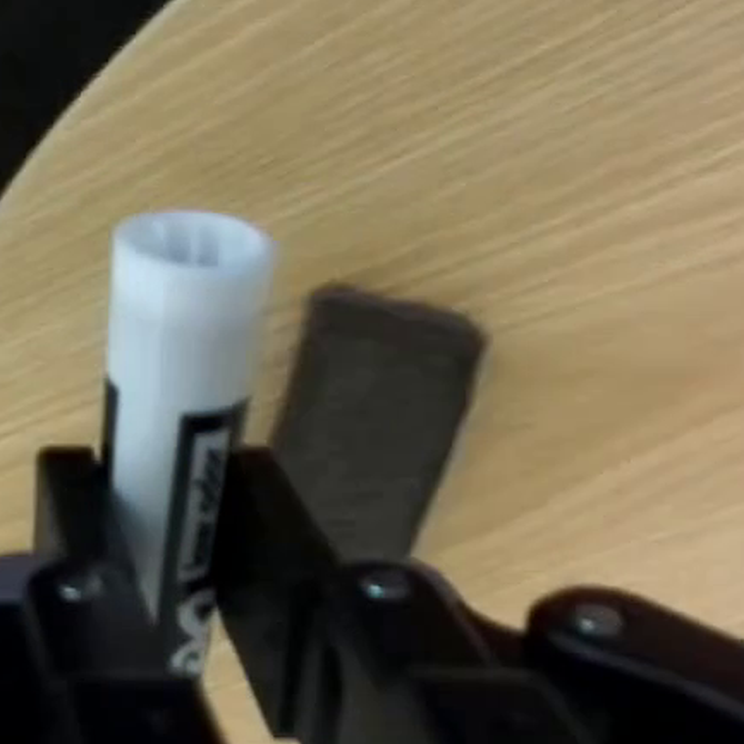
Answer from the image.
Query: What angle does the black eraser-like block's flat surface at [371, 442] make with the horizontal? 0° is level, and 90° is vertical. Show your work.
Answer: Normal (right, down, forward): (-0.03, 0.45, -0.89)
Up: (-0.04, 0.45, -0.89)
Result: 1°
